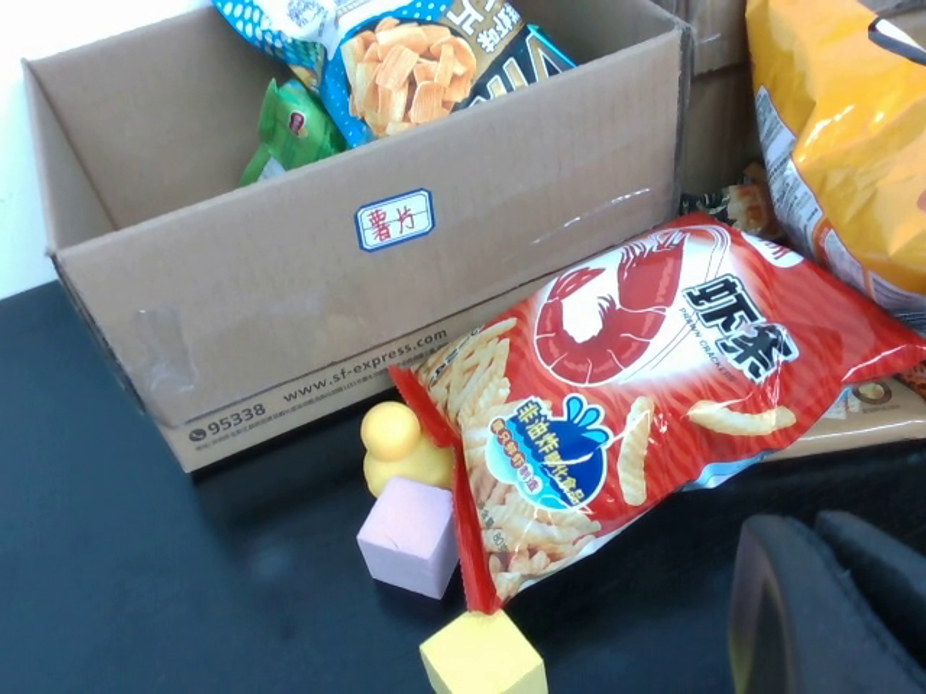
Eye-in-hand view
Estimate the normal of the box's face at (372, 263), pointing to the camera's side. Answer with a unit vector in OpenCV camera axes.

[0.42, 0.60, -0.68]

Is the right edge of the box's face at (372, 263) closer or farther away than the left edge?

farther away

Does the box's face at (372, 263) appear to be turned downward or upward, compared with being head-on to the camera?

down

